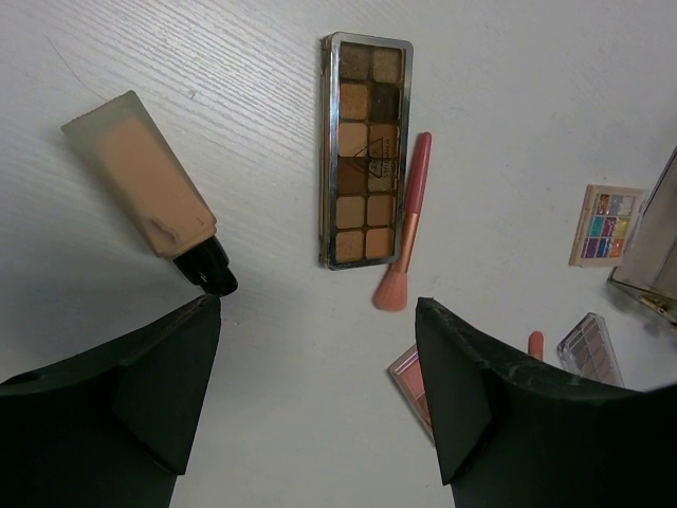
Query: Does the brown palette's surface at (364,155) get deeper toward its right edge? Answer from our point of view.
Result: yes
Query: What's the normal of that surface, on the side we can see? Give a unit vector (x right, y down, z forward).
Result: (0.44, 0.24, -0.86)
